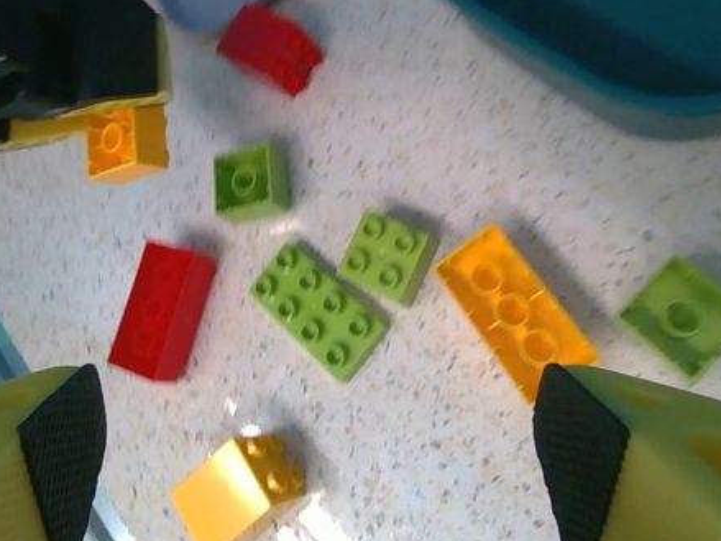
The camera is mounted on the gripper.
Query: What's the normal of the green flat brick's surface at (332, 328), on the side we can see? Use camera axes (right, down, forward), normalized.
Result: (-0.30, -0.19, -0.93)
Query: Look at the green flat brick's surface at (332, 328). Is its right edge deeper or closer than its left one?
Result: Closer
